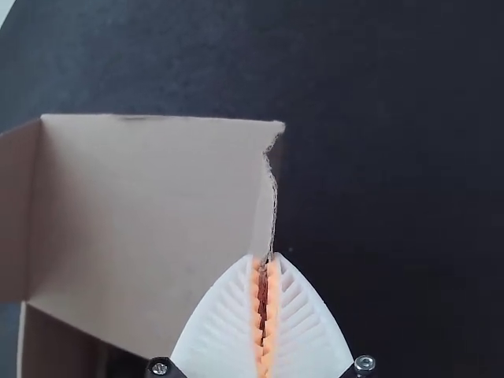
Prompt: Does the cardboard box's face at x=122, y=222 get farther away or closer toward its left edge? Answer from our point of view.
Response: Farther away

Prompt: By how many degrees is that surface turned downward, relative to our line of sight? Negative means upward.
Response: -2

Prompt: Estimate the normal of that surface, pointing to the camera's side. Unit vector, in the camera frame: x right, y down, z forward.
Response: [-0.35, -0.09, -0.93]

